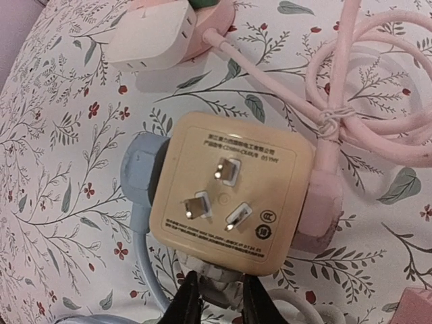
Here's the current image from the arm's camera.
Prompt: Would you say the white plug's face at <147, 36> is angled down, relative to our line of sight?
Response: no

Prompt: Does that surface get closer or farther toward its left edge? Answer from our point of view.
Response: farther

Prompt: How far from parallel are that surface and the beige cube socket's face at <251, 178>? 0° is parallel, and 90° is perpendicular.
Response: 7 degrees

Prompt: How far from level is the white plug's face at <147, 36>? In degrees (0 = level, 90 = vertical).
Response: 1 degree

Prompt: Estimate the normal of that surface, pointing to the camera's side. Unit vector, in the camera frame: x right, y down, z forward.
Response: (-0.32, -0.19, -0.93)

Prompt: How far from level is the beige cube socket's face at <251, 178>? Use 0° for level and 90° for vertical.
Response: 6 degrees

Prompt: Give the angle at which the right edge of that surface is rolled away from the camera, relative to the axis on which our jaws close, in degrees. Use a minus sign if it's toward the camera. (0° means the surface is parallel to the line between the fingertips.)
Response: -13

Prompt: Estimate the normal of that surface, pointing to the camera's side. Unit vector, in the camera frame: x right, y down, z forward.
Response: (-0.23, -0.12, -0.97)

